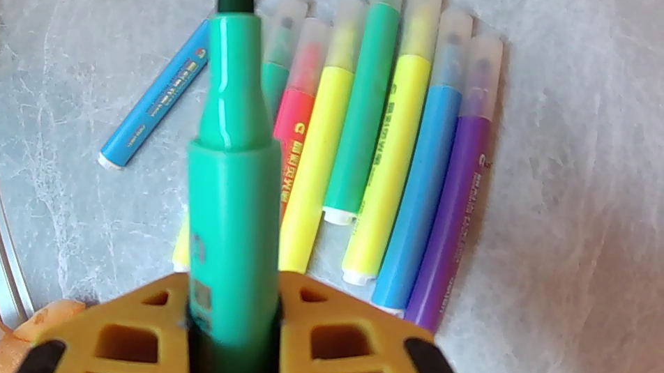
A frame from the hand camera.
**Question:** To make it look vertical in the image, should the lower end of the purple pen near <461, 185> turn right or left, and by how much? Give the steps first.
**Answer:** Ends: lower <416, 329>; upper <487, 34>
Result: turn it right by 13 degrees

